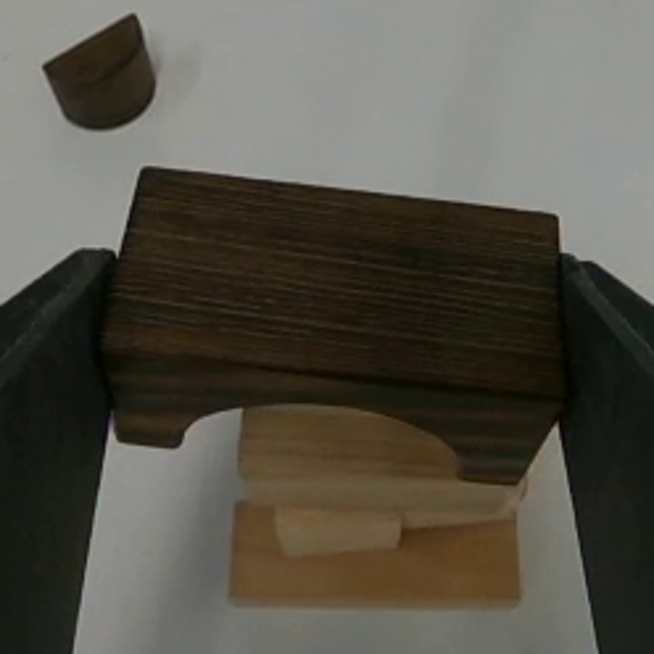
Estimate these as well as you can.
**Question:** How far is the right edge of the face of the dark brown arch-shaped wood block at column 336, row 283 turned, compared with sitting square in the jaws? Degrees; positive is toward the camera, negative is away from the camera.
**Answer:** -4

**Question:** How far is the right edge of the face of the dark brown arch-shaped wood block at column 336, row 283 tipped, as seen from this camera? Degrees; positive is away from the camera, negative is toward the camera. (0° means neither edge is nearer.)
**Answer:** 4

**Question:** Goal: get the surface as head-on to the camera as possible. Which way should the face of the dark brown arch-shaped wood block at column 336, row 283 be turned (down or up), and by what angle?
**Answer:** Turn it down by 28°.

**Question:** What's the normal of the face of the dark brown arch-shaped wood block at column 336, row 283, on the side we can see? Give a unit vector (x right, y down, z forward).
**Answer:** [0.06, -0.42, -0.90]

